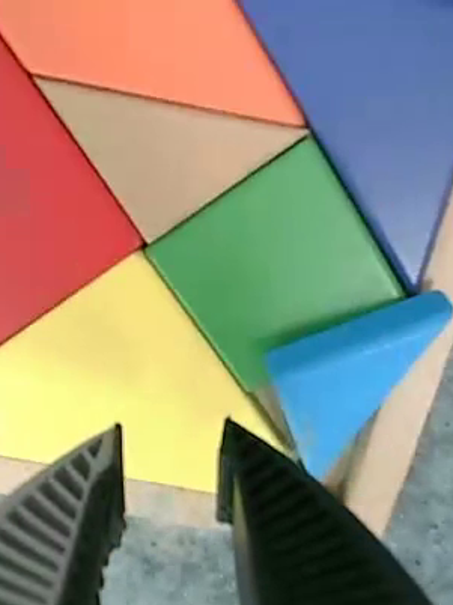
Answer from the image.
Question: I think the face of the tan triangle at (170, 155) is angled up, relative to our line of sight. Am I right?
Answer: no

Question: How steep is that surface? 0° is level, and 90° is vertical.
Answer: 4°

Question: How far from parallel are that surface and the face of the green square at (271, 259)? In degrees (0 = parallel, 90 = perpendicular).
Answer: 3°

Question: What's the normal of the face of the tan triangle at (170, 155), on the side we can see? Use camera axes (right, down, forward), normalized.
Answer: (0.03, 0.36, -0.93)

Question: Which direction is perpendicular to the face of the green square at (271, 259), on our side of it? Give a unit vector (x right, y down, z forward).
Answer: (0.03, 0.40, -0.92)

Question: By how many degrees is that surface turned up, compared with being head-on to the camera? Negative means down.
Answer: -20

